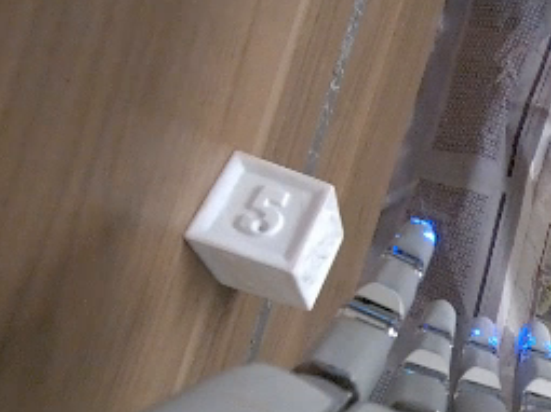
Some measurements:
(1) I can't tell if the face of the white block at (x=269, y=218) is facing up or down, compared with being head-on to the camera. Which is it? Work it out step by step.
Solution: Normal (right, down, forward): [-0.23, -0.53, -0.81]
Result: Up.
